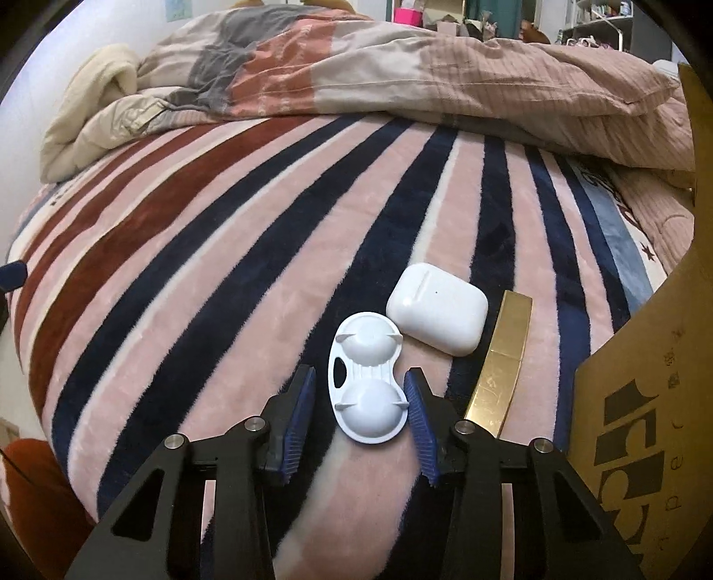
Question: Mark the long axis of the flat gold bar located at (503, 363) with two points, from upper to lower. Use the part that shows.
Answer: (518, 292) and (482, 433)

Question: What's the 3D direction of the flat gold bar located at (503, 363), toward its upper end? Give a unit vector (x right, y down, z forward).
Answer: x=0.47, y=-0.72, z=0.51

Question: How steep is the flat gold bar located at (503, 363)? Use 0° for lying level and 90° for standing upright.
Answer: 3°.

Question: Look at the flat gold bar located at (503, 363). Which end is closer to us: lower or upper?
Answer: Lower.

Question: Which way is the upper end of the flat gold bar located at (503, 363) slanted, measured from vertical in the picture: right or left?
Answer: Right.

